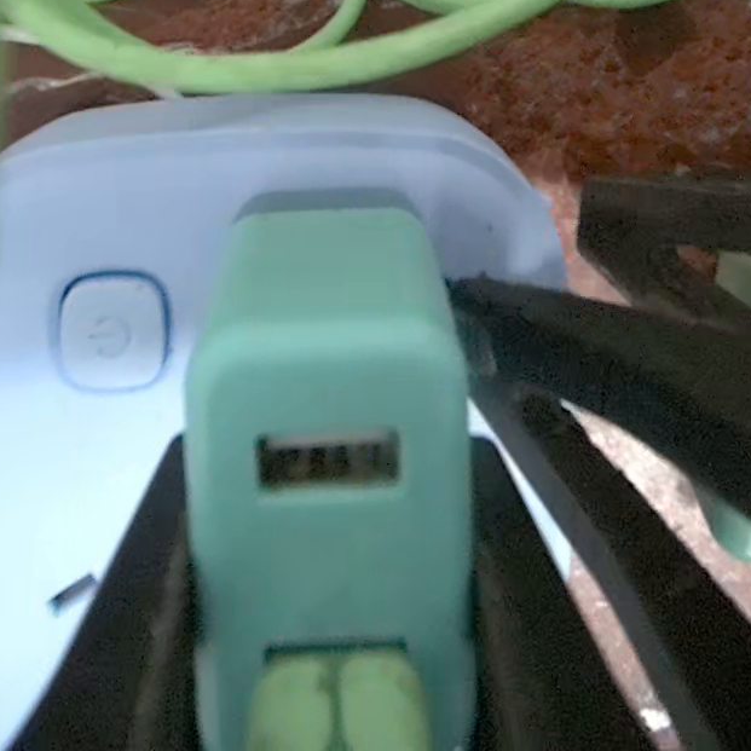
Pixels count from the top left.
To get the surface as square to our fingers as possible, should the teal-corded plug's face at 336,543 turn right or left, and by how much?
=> 0°.
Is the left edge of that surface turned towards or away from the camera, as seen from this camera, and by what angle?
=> 1° towards the camera.
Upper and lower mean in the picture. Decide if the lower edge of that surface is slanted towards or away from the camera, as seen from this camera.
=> Away from the camera.
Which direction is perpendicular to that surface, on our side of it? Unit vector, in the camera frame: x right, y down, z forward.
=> [0.06, 0.39, -0.92]
